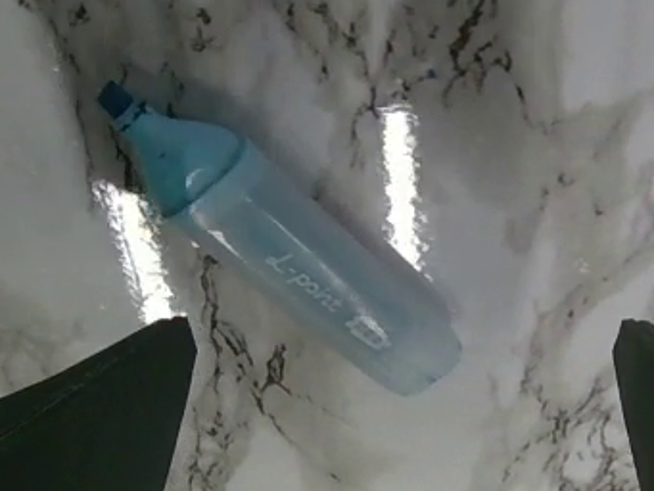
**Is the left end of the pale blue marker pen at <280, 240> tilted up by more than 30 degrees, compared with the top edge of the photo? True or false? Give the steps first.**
Ends: left <99, 92>; right <446, 376>
Result: True

